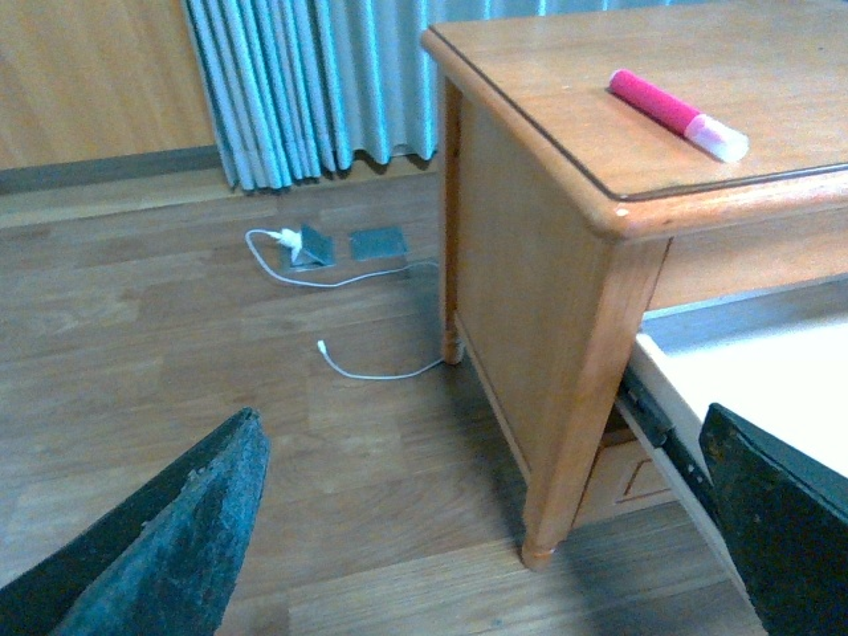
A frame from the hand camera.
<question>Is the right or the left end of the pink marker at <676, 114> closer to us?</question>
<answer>The right end.</answer>
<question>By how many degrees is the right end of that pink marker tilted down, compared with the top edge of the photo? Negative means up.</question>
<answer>31</answer>
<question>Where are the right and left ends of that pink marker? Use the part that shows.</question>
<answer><744, 155> and <612, 76></answer>
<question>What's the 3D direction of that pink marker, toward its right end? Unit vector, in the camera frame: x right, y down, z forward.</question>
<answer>x=0.25, y=0.63, z=-0.73</answer>
